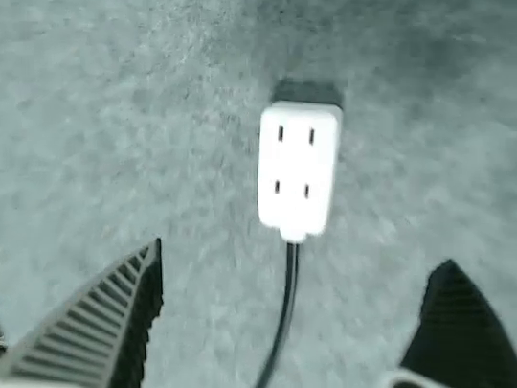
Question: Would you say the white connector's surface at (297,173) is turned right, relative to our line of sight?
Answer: No.

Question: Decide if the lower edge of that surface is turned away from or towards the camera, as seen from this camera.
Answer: Away from the camera.

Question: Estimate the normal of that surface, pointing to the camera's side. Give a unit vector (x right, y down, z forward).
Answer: x=-0.26, y=0.31, z=-0.92

